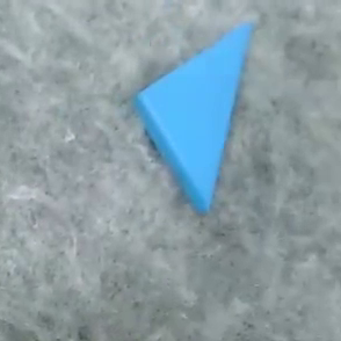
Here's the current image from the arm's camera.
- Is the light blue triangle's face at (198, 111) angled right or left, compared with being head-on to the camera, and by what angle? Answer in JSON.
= {"direction": "right", "degrees": 22}
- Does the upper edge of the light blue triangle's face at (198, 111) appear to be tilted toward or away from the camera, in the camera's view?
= Away.
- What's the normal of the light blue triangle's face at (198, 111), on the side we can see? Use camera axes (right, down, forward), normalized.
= (0.32, -0.14, -0.94)
